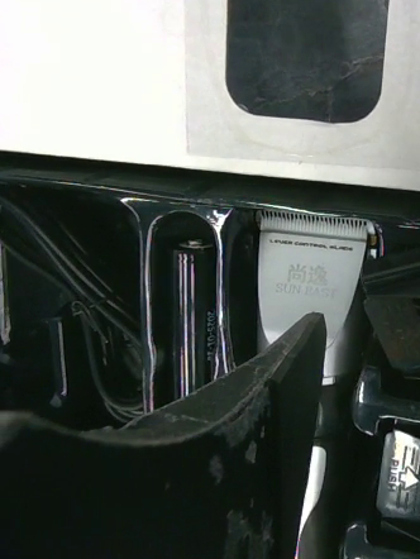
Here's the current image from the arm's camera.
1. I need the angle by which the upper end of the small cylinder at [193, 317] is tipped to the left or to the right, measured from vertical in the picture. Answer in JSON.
{"direction": "none", "degrees": 0}
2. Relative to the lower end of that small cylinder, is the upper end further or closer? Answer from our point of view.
Closer
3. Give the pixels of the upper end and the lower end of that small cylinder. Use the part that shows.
[194, 239] and [193, 396]
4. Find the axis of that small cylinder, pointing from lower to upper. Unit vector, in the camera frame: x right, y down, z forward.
[0.01, -0.96, -0.27]
